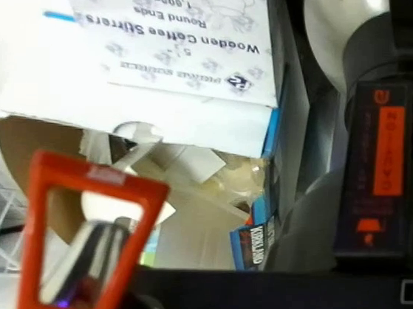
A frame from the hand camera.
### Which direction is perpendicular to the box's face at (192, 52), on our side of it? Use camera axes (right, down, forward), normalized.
(-0.23, 0.79, -0.57)

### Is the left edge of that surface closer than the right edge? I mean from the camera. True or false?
False

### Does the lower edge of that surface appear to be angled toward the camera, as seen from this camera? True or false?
False

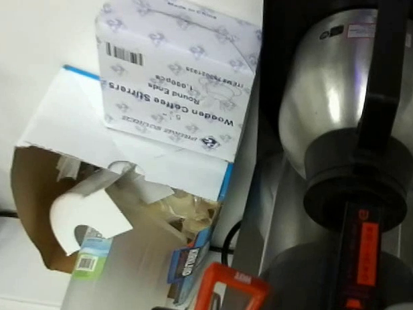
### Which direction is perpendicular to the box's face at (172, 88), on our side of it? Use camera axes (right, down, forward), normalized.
(-0.25, 0.75, -0.62)

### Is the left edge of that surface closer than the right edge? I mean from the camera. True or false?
False

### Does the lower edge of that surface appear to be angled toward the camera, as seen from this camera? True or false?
False

